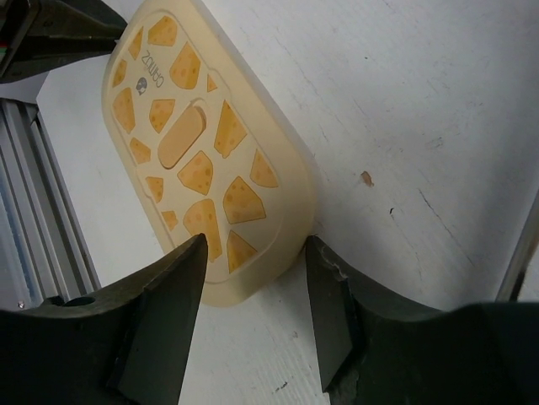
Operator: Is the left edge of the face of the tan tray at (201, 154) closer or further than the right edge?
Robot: Further.
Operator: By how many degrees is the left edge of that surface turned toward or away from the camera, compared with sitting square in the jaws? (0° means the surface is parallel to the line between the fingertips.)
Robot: 33° away from the camera.
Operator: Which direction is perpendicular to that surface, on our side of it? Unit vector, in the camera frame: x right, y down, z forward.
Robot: [-0.55, 0.01, -0.84]
